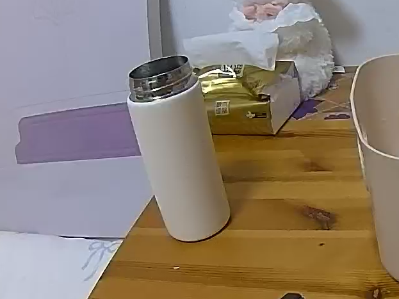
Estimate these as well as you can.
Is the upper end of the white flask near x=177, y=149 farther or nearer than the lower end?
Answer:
nearer
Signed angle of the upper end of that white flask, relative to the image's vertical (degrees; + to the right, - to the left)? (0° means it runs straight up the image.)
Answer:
-14
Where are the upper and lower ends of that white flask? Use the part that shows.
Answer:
x=157, y=59 and x=202, y=239
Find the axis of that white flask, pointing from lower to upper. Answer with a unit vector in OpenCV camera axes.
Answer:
(-0.22, -0.88, -0.42)
